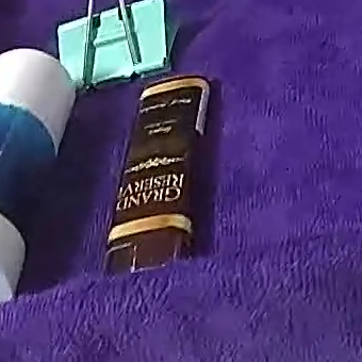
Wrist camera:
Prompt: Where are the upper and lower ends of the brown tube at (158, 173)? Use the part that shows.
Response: (180, 72) and (143, 276)

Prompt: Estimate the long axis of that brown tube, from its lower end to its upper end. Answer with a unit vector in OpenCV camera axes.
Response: [0.08, -0.71, 0.70]

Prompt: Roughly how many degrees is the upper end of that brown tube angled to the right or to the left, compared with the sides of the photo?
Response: Right by 10 degrees.

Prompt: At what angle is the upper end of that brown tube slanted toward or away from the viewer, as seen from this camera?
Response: Away by 46 degrees.

